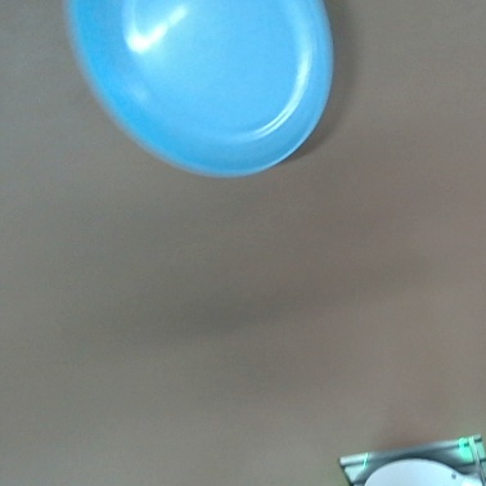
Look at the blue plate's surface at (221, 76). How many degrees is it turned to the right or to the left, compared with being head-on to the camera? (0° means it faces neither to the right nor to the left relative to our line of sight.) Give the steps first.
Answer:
Normal (right, down, forward): (-0.31, 0.39, -0.87)
Result: Left by 20°
